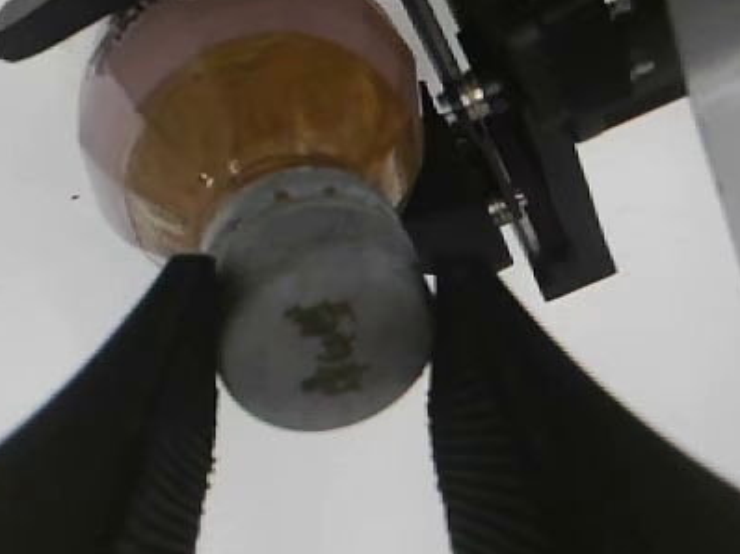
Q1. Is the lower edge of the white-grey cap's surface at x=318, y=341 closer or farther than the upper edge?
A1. Farther.

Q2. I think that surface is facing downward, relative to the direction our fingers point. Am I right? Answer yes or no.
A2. No.

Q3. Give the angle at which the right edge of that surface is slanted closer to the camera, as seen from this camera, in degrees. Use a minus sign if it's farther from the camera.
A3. -7

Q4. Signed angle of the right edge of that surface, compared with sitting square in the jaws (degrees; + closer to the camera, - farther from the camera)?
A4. -6

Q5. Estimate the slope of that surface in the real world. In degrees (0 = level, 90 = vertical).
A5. 14°.

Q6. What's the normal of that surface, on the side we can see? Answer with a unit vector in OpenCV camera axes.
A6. x=0.16, y=0.35, z=-0.92

